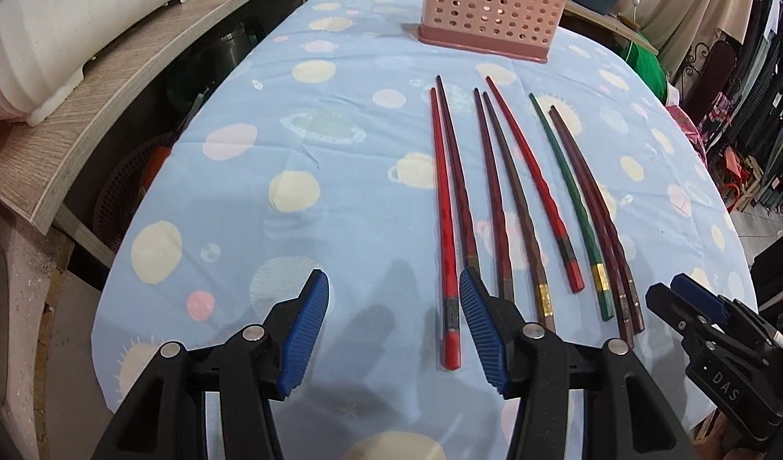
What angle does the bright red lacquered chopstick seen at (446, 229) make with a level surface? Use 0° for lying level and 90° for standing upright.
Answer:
0°
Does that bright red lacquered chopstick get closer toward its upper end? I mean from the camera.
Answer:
No
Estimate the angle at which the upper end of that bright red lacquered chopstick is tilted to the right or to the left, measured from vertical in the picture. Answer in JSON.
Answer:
{"direction": "left", "degrees": 4}
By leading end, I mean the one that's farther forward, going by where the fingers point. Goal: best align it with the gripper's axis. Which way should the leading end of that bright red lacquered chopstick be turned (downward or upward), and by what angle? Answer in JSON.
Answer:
{"turn": "down", "degrees": 37}
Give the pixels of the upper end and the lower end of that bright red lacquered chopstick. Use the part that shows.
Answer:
(432, 88) and (452, 369)
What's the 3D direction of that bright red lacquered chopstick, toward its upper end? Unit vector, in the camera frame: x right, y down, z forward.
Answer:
[0.04, -0.86, 0.51]
